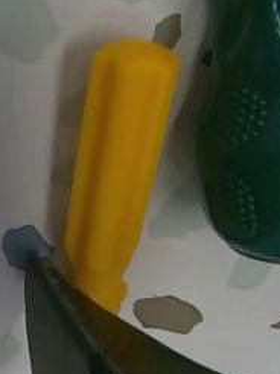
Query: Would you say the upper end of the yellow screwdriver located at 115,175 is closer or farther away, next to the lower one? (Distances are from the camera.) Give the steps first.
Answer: Ends: upper 144,40; lower 86,307
Axis, lower to upper (right, down, forward): [0.20, -0.84, -0.50]
Result: Closer.
